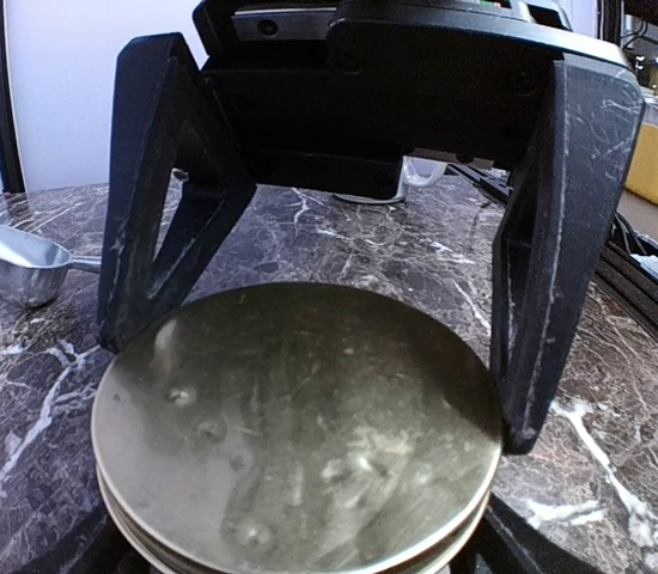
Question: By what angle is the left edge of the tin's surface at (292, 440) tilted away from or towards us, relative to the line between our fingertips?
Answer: Away by 1°

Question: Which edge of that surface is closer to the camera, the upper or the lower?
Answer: Lower

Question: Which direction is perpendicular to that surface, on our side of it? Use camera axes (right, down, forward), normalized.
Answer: [0.02, -0.83, -0.55]

